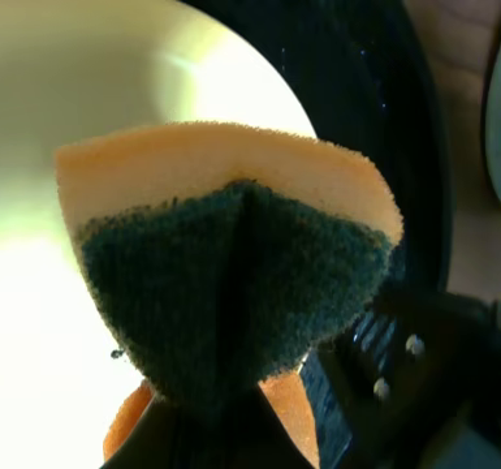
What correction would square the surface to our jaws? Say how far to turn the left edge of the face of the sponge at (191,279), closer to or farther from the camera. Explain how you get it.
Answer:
Normal (right, down, forward): (0.20, 0.31, -0.93)
Line between the fingertips: (1.00, 0.01, 0.10)
Result: Turn it farther from the camera by 6°
